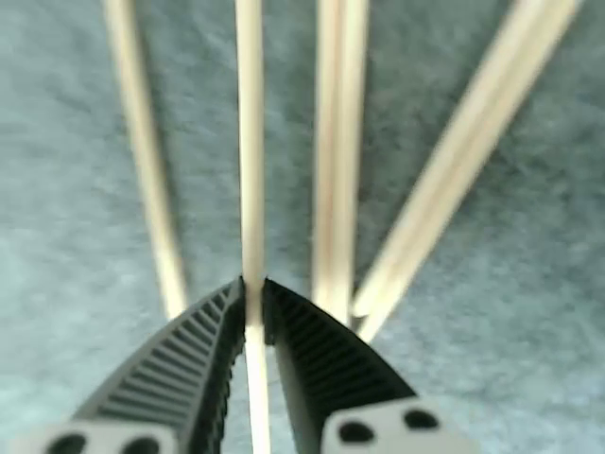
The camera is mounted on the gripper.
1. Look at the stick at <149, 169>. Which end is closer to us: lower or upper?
the upper end
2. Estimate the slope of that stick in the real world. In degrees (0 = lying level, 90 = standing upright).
0°
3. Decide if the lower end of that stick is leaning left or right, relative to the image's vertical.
right
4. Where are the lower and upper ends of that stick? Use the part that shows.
<177, 316> and <117, 0>
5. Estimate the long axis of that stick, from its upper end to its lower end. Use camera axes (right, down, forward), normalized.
[0.06, 0.94, 0.34]
